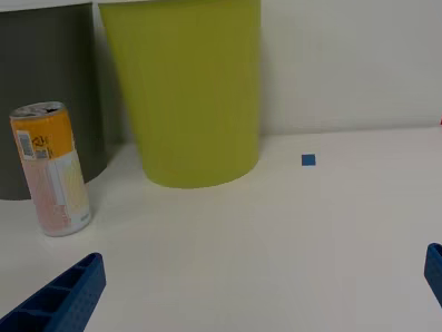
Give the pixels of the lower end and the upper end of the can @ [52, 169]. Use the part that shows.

[67, 234] and [36, 103]

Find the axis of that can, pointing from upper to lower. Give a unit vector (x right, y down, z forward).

[0.09, 0.92, 0.39]

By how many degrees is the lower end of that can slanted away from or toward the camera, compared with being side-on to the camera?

away from the camera by 20°

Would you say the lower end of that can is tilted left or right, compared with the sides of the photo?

right

